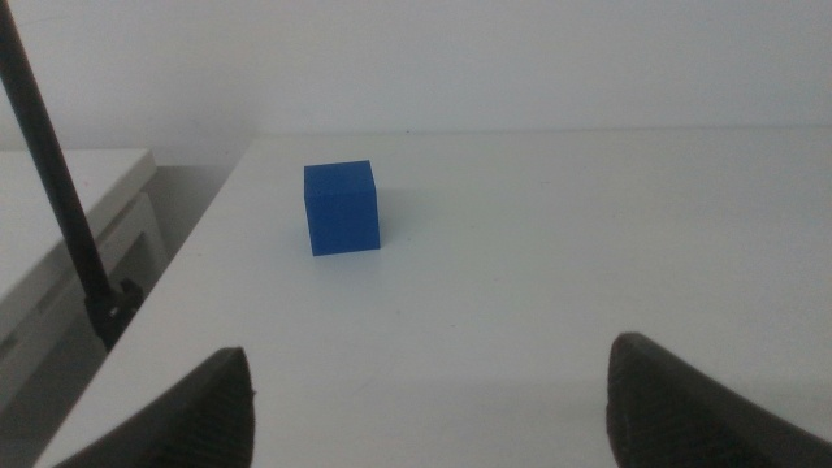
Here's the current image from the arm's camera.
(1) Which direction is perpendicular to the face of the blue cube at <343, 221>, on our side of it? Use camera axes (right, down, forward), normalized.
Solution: (0.18, 0.60, -0.78)
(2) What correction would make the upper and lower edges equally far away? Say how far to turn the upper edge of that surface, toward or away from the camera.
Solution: Turn it away from the camera by 36 degrees.
